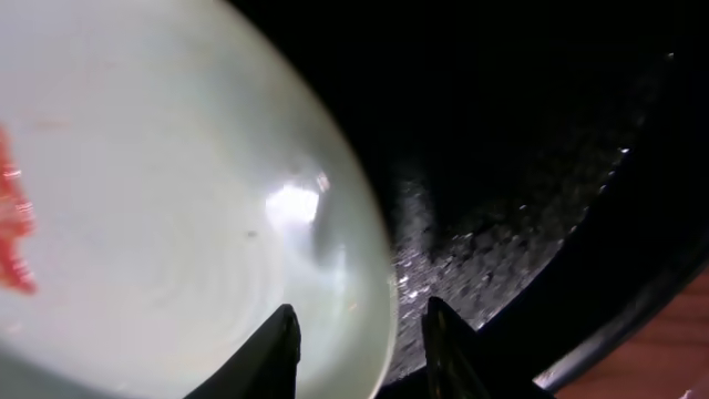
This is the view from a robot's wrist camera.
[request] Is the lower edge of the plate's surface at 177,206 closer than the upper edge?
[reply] No.
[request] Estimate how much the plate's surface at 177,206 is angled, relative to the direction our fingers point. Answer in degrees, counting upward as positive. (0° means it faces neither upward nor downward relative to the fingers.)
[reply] 2
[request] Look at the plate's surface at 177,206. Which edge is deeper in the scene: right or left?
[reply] Left.
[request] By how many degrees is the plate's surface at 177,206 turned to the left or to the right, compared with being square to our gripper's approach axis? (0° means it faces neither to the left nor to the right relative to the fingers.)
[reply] Left by 6°.
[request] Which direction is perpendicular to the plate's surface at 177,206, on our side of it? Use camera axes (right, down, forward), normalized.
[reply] [-0.11, 0.39, -0.91]
